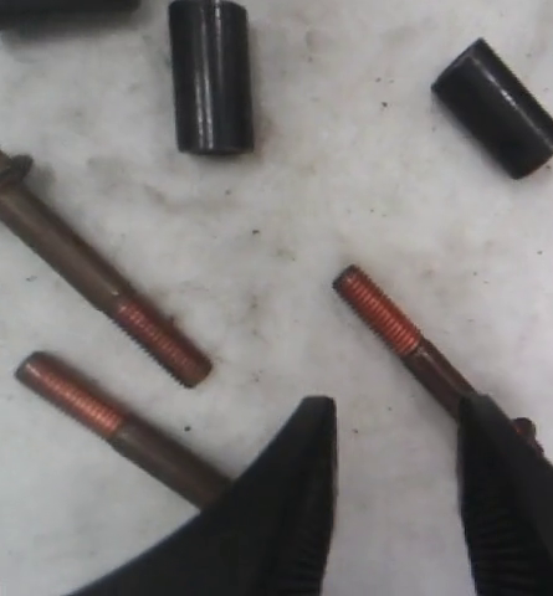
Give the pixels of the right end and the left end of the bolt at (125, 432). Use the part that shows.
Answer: (218, 500) and (25, 360)
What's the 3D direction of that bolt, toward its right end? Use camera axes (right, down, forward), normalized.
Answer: x=0.78, y=0.63, z=-0.01
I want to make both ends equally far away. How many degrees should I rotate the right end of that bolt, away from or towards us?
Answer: Turn it away from us by 3°
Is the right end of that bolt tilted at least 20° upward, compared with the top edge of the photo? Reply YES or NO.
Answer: NO
